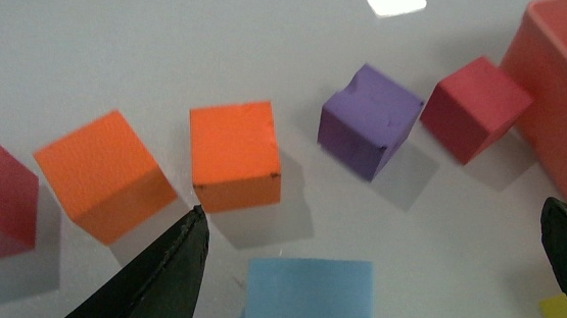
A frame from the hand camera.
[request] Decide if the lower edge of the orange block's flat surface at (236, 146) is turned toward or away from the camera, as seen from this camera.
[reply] toward
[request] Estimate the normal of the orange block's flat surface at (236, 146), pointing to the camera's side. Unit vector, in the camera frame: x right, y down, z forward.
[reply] (0.05, -0.43, -0.90)
